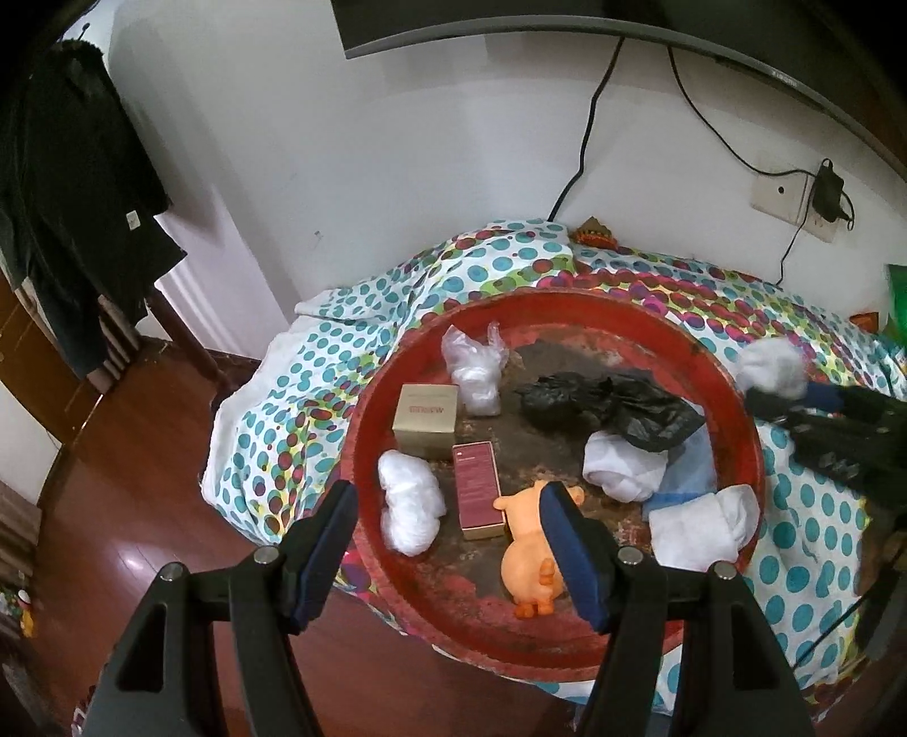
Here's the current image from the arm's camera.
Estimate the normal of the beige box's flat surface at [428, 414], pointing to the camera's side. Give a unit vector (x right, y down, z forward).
x=-0.11, y=-0.63, z=-0.77
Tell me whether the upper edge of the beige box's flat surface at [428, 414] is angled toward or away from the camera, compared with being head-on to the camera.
away
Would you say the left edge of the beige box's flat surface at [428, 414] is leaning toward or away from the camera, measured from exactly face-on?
away
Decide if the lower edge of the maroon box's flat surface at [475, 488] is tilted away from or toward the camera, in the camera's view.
toward
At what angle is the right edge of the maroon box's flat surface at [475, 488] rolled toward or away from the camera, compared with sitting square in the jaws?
11 degrees toward
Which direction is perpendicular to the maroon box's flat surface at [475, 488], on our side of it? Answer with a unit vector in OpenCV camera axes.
x=-0.16, y=-0.64, z=-0.75
